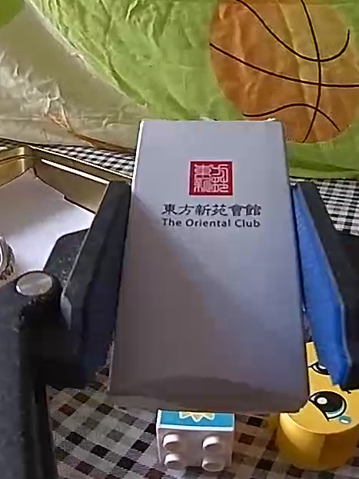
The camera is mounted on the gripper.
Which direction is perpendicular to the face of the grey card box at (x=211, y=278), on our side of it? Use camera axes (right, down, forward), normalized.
x=-0.05, y=-0.42, z=-0.90
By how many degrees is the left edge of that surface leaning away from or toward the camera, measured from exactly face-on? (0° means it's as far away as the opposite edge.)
0 degrees.
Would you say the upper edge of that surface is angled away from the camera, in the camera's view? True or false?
True.
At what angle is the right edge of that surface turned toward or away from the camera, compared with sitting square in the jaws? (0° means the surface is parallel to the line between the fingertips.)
0 degrees.
